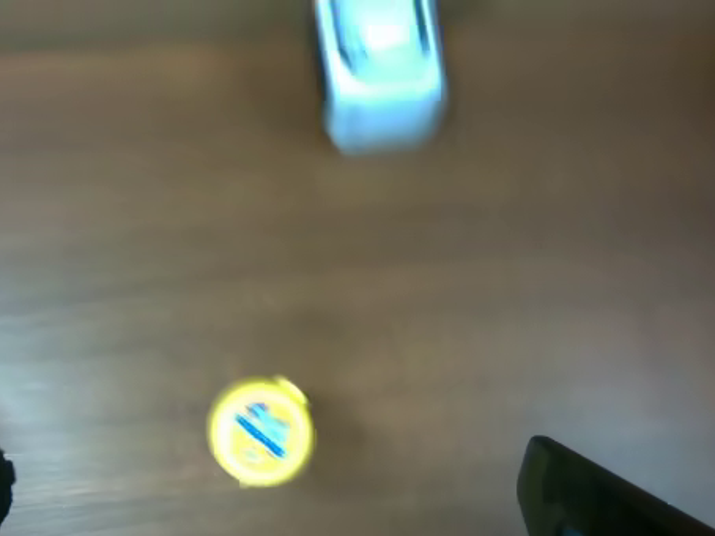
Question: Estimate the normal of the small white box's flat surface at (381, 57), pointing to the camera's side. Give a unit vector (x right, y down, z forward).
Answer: [0.27, 0.01, -0.96]

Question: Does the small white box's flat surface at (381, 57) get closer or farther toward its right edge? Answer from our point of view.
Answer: farther

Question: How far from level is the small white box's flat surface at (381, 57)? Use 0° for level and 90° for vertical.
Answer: 20°

